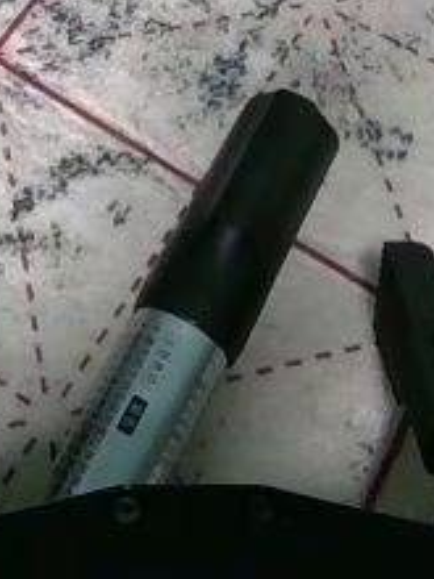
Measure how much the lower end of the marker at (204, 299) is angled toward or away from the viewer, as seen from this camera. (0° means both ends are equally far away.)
Toward the viewer by 17 degrees.
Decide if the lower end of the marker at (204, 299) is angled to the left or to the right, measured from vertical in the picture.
To the left.
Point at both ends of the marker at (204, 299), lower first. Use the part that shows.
(93, 520) and (304, 98)
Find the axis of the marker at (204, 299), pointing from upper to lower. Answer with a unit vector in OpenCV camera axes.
(-0.45, 0.85, -0.29)
